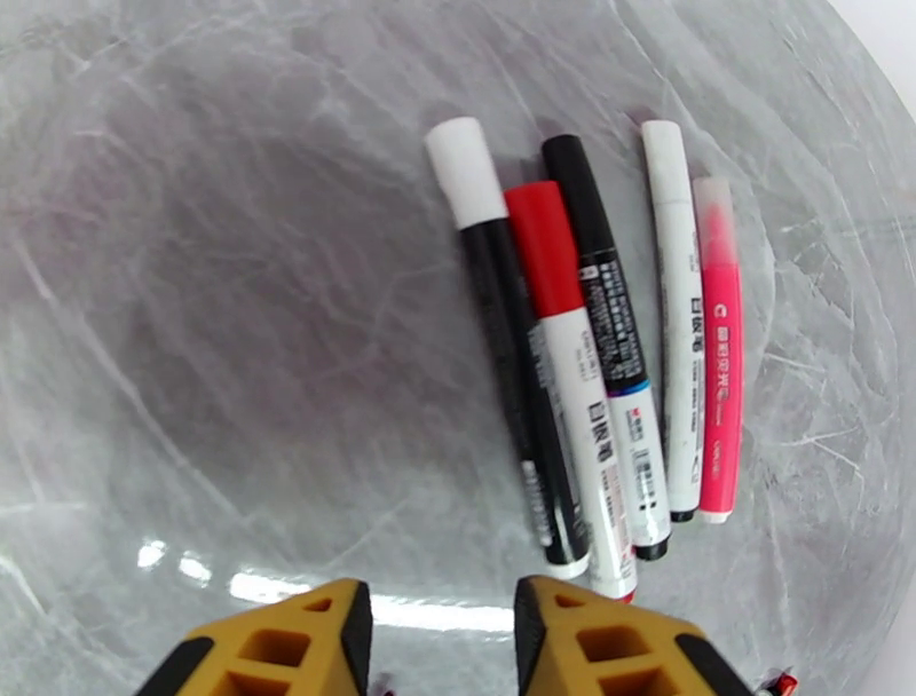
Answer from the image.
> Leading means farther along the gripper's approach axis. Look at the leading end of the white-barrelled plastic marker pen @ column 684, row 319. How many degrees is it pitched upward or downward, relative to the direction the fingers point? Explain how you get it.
Ends: upper column 659, row 120; lower column 677, row 521
Axis, lower to upper (right, down, forward): [-0.05, -1.00, -0.03]
Fingers: [-0.02, -0.44, 0.90]
Result: upward by 66 degrees
